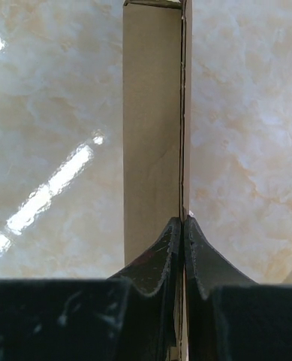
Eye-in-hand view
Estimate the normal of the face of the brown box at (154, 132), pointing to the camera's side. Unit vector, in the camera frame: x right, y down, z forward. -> [-0.08, 0.13, -0.99]
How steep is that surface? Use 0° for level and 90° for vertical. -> 11°.
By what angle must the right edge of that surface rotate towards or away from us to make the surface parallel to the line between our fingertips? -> Turn it 3° towards us.
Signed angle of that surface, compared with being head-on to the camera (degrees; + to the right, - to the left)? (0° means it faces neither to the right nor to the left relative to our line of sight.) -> -3
